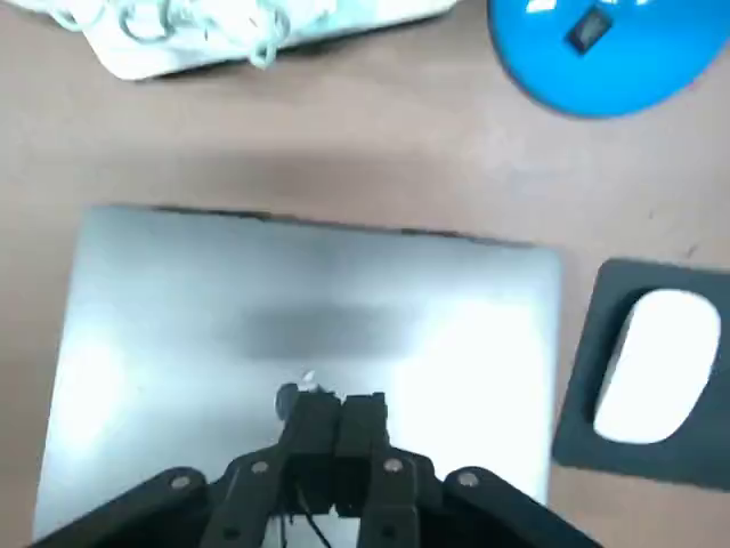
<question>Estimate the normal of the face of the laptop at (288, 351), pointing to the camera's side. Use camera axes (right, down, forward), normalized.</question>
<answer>(-0.03, -0.09, -1.00)</answer>
